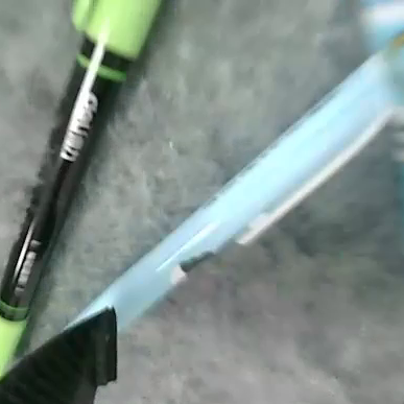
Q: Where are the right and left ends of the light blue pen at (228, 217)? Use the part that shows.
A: (400, 82) and (80, 334)
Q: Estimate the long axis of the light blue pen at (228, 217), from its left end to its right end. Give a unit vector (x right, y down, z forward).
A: [0.76, -0.62, -0.20]
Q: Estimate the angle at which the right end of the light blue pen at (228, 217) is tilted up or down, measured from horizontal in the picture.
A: 38° up
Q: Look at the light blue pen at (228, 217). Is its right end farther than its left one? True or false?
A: false
